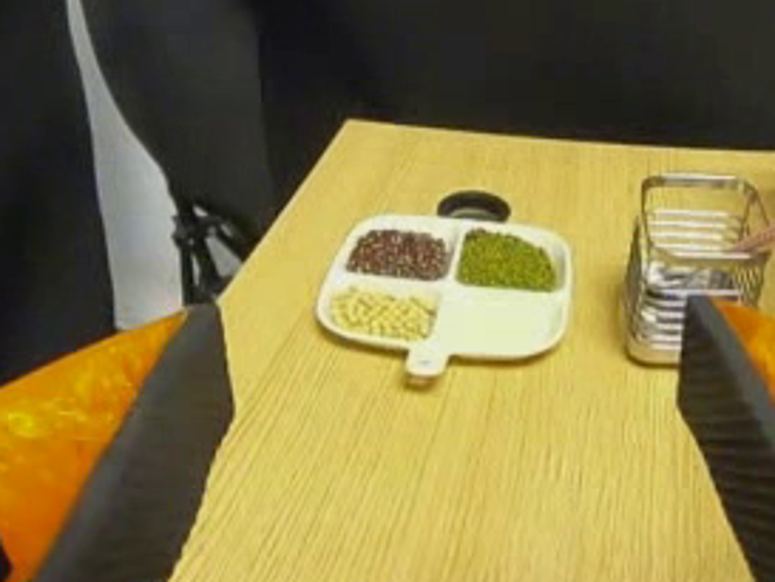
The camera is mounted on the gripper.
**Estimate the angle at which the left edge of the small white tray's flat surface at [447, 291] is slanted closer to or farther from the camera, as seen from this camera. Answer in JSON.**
{"direction": "closer", "degrees": 6}

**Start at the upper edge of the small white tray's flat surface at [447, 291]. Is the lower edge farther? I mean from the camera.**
No.

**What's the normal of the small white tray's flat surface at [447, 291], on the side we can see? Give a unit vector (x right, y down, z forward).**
(0.04, -0.75, -0.66)

